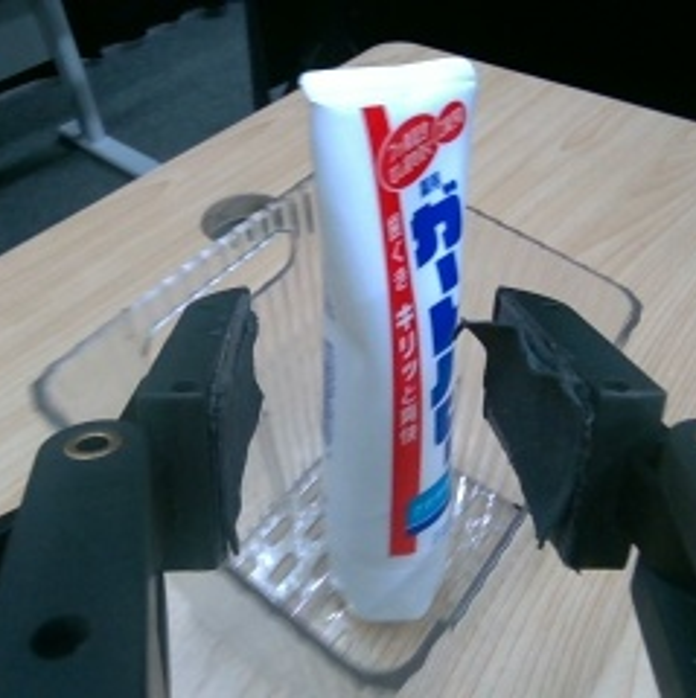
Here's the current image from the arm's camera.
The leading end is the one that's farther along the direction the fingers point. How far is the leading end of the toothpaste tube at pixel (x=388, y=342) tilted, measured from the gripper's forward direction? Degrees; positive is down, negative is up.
75
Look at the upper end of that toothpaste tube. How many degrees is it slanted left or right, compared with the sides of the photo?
Right by 1°
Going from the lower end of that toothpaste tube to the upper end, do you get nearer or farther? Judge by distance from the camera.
Nearer
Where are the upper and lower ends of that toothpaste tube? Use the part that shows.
(x=392, y=60) and (x=384, y=621)
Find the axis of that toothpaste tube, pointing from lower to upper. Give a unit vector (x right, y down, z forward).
(-0.02, -0.85, -0.53)
